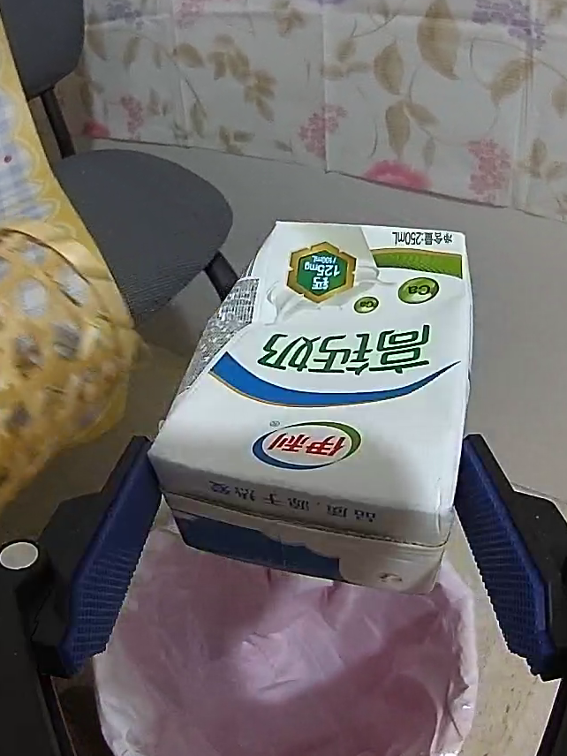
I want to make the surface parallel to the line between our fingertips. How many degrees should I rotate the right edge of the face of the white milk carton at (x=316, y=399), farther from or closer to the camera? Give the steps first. Normal (right, down, forward): x=-0.14, y=-0.77, z=-0.62
Line between the fingertips: x=1.00, y=0.00, z=-0.03
Result: Turn it farther from the camera by 7°
